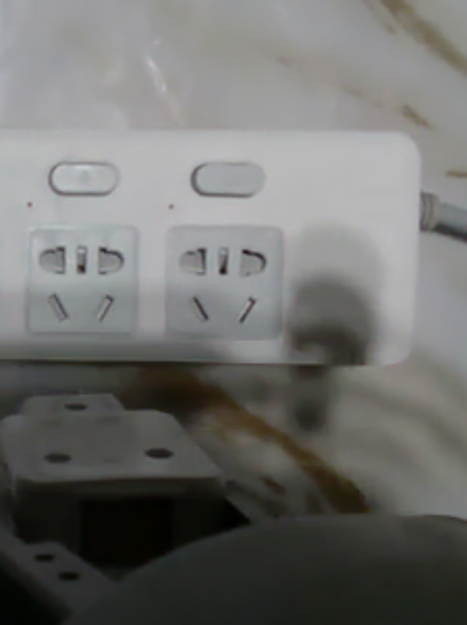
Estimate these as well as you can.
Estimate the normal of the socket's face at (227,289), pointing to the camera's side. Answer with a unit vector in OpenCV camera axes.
(0.28, 0.10, -0.95)
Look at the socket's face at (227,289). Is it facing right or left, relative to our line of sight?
Right.
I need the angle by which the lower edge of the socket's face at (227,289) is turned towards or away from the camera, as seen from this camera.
Away by 5 degrees.
